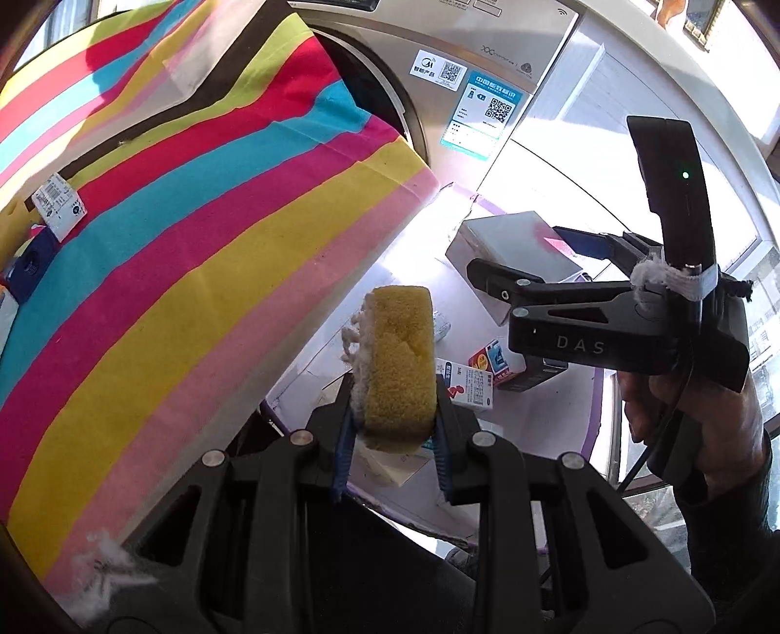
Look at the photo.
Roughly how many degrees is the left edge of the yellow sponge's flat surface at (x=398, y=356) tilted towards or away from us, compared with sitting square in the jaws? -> away by 1 degree
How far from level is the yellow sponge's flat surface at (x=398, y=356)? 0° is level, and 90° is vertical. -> 18 degrees
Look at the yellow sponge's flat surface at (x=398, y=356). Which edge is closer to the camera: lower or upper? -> lower
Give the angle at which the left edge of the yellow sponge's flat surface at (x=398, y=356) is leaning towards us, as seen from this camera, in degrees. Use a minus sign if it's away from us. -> 1
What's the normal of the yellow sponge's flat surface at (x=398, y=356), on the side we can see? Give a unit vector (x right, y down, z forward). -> x=-0.01, y=-0.54, z=-0.84
